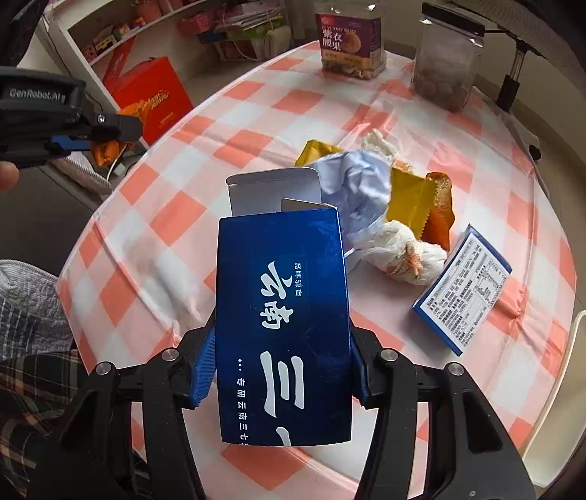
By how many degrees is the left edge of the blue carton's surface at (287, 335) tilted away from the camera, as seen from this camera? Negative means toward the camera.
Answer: 5
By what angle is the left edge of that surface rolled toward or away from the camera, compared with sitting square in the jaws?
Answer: 7° away from the camera
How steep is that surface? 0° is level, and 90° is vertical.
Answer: 5°
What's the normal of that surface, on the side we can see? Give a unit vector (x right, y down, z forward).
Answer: [-0.06, -0.35, -0.94]
